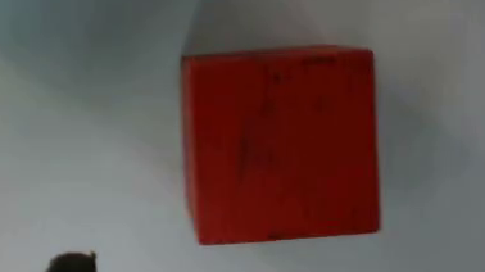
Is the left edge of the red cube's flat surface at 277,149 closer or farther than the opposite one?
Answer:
Closer
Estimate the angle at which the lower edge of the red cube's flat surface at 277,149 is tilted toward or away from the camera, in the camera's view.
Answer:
Away from the camera by 6 degrees
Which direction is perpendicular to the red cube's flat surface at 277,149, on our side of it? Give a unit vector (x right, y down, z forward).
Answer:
(0.15, 0.08, -0.99)
